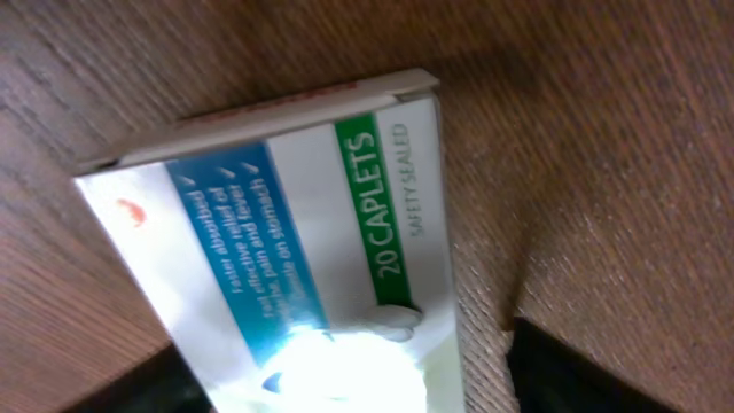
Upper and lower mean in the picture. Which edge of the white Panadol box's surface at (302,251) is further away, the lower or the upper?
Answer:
The lower edge
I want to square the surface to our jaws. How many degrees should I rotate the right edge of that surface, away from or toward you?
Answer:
Turn it 3° toward me
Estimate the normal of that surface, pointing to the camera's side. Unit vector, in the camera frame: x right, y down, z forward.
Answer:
x=0.05, y=0.44, z=-0.90
